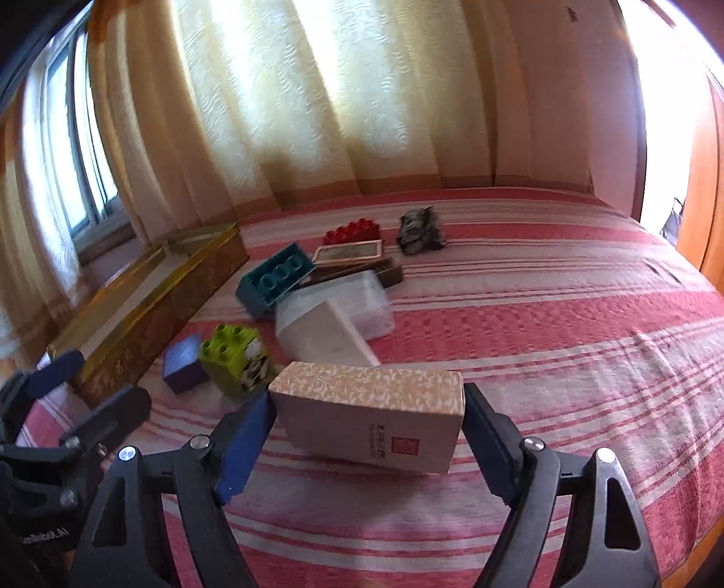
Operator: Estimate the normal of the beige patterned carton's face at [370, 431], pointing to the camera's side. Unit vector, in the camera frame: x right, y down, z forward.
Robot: x=-0.25, y=0.34, z=-0.91
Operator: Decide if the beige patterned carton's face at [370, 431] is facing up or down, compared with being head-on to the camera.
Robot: Down
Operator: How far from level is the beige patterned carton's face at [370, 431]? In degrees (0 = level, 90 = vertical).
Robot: 75°
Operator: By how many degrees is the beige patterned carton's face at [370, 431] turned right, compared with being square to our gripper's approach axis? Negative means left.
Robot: -14
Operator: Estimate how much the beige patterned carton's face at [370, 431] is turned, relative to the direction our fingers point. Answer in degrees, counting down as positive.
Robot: 9
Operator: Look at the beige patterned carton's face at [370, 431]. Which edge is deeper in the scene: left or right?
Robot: The left edge
